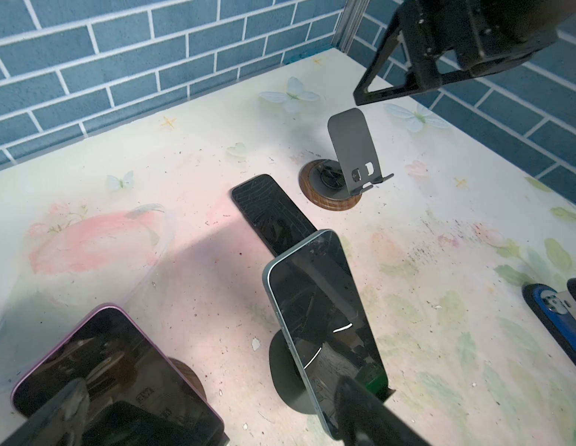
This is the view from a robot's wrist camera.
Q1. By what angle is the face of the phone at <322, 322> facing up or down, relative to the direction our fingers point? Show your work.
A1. Normal (right, down, forward): (0.60, -0.06, -0.80)
Fingers: (-0.28, -0.38, 0.88)
Result: up by 26°

